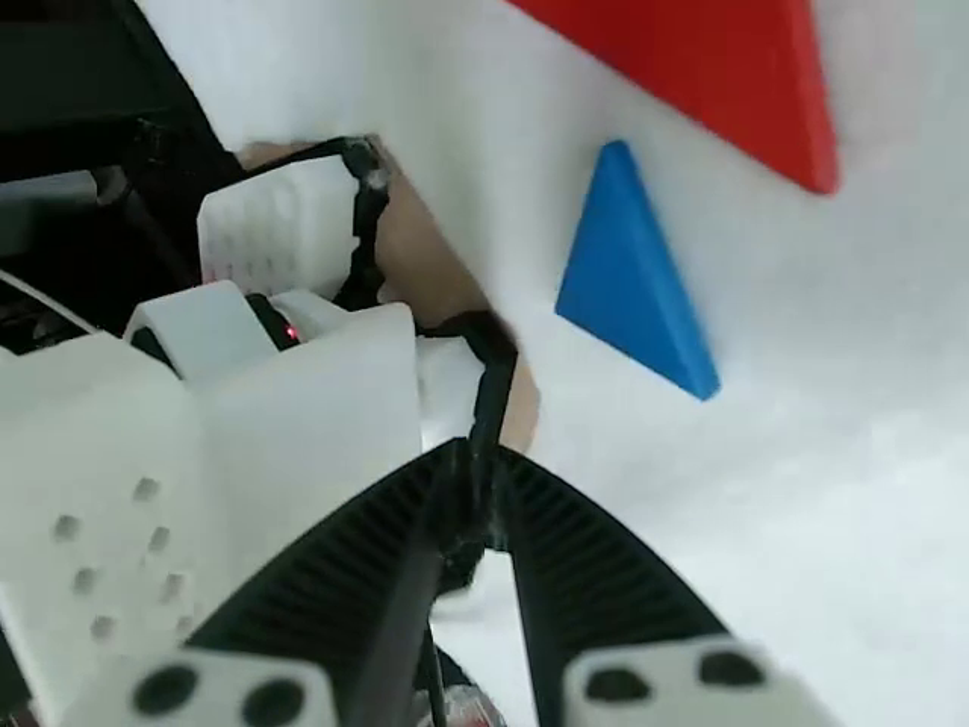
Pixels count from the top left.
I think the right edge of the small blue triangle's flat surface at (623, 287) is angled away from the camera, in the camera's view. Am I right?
No

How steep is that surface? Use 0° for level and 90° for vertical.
5°

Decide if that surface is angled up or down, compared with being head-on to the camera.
Down

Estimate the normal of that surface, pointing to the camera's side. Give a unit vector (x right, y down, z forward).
x=-0.70, y=0.34, z=-0.63

